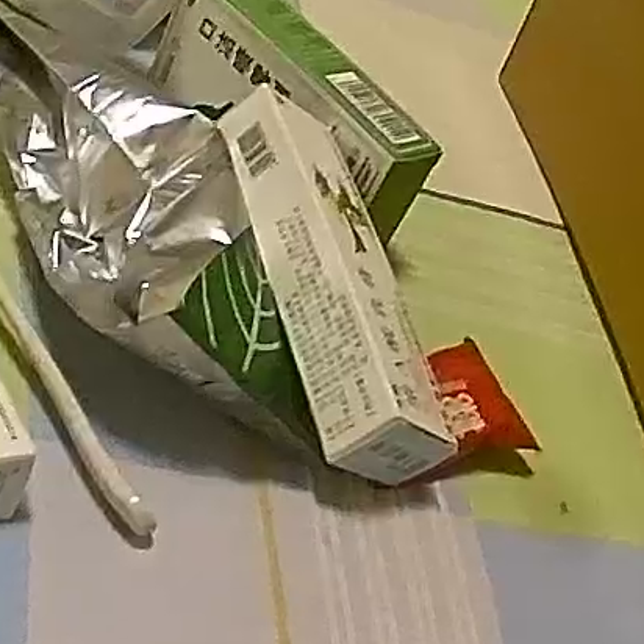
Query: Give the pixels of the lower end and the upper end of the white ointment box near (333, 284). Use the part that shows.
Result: (391, 486) and (263, 85)
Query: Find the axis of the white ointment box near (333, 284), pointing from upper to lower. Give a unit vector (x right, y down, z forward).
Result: (0.25, 0.83, -0.49)
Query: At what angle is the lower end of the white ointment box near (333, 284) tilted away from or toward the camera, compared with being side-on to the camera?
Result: toward by 32°
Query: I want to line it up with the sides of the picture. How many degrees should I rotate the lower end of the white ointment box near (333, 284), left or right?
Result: turn it left by 18°
